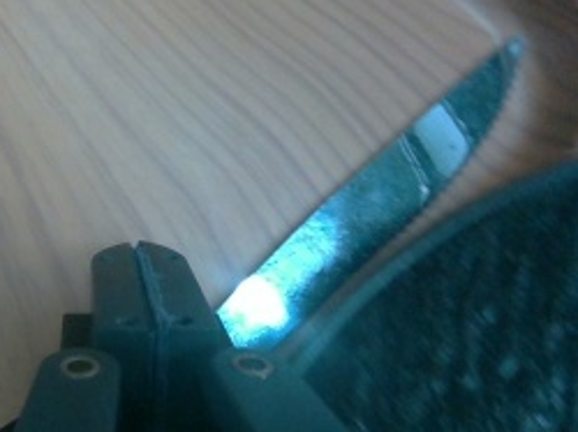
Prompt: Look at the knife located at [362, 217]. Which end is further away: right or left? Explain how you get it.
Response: Ends: left [234, 344]; right [535, 49]
Axis, right to left (right, down, forward): (-0.65, 0.68, -0.33)
Result: Right

